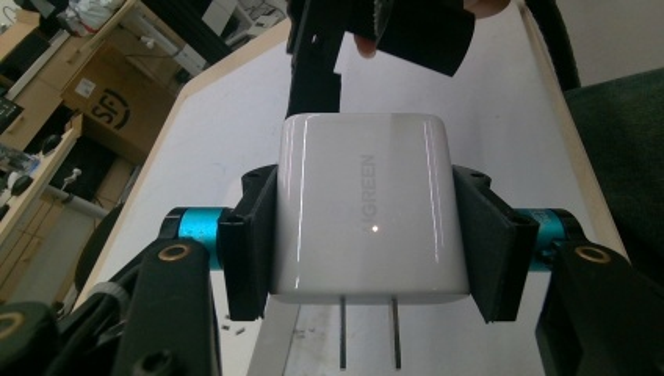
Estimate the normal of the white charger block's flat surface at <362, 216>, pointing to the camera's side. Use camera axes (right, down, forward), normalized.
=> x=-0.06, y=-0.30, z=-0.95
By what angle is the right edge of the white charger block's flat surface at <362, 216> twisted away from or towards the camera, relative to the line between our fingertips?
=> 3 deg towards the camera
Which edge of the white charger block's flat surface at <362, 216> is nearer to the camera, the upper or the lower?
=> The lower edge
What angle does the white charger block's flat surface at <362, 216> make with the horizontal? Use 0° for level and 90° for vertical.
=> 35 deg
